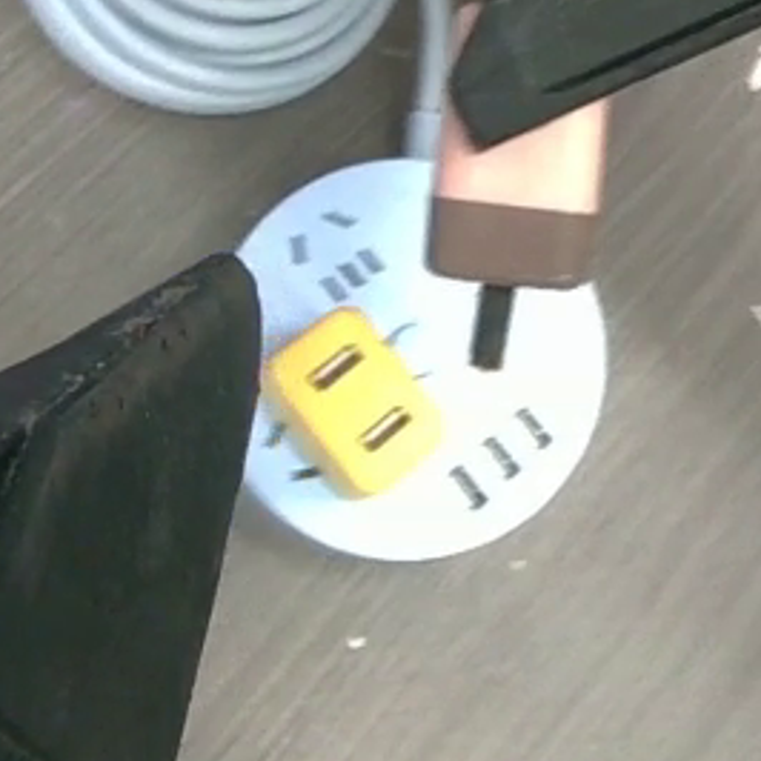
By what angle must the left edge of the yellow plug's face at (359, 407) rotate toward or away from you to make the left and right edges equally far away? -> Turn it away from me by 8°
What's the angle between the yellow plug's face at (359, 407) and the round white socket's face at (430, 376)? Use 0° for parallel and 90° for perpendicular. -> 1°
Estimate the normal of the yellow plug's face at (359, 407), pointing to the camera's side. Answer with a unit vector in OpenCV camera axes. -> x=0.15, y=-0.10, z=-0.98
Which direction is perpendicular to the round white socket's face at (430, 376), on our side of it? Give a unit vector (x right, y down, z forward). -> x=0.16, y=-0.11, z=-0.98
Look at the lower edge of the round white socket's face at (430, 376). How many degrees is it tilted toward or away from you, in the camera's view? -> Toward by 7°
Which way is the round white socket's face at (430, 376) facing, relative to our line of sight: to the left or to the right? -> Right
